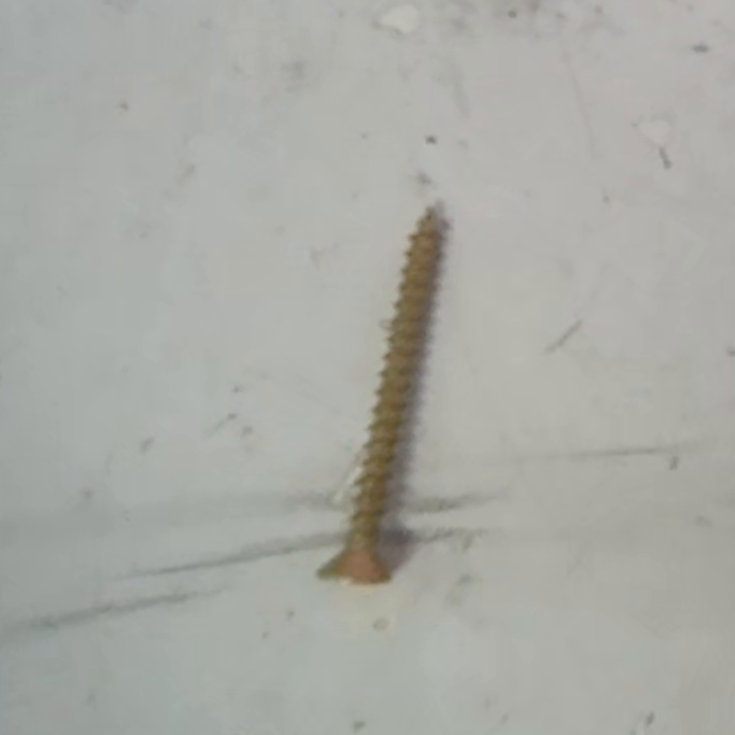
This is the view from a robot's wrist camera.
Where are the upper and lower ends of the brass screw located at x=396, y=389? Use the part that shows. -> x=435, y=206 and x=354, y=583
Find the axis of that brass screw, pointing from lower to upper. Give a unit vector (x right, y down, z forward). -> x=0.19, y=-0.98, z=0.03
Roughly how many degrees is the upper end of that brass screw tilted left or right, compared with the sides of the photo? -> 12° right
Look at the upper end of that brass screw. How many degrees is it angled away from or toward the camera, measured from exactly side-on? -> 1° away from the camera
